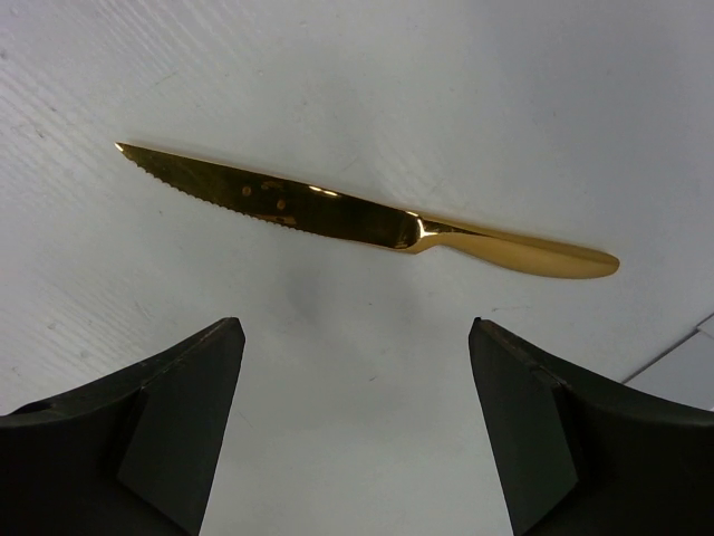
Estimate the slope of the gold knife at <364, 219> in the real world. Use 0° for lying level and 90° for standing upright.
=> 0 degrees
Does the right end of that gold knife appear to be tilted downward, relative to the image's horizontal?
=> yes
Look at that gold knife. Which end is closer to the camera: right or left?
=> the left end
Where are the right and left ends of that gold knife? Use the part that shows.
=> <616, 275> and <113, 164>
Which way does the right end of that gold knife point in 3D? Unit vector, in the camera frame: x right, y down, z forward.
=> (0.94, 0.17, 0.29)
